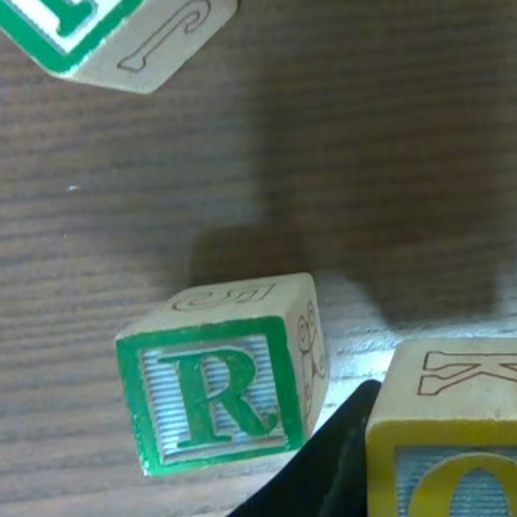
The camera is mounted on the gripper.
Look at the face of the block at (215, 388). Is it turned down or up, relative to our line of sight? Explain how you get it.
Normal (right, down, forward): x=-0.25, y=0.17, z=-0.95
Result: Down.
